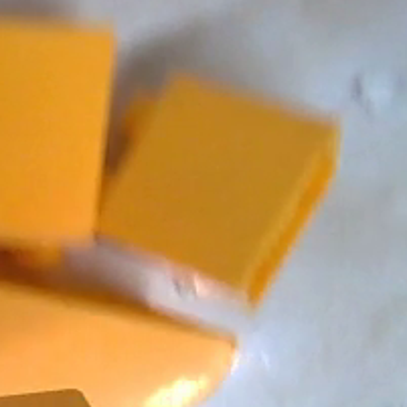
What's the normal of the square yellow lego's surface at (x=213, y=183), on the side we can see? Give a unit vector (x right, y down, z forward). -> x=-0.11, y=-0.24, z=-0.96
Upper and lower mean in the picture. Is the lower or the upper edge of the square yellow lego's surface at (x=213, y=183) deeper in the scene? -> the upper edge
